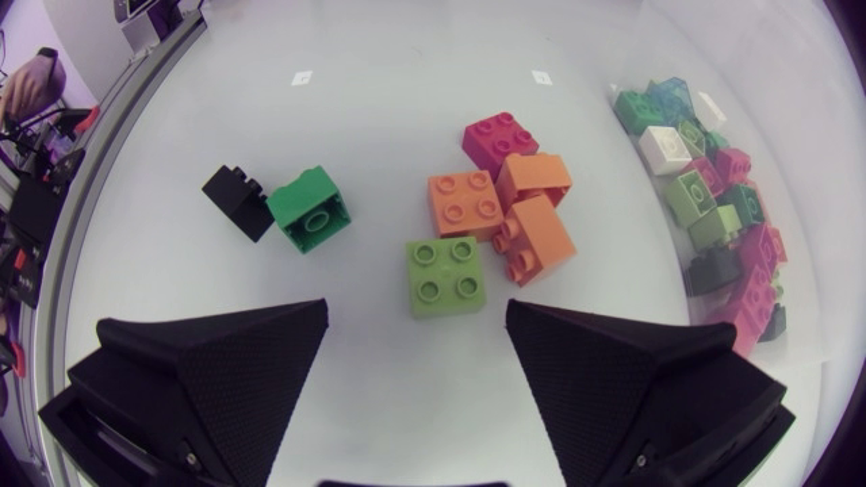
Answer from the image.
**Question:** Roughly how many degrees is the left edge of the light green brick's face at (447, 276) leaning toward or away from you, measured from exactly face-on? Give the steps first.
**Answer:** Normal (right, down, forward): x=0.03, y=-0.41, z=-0.91
Result: 4° toward me.

